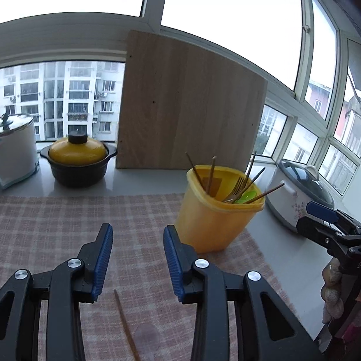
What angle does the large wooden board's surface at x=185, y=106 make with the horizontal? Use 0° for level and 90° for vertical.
83 degrees

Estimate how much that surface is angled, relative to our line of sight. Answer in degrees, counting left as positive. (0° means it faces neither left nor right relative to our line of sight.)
-28

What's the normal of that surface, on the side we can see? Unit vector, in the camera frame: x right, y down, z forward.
[0.42, 0.48, -0.77]

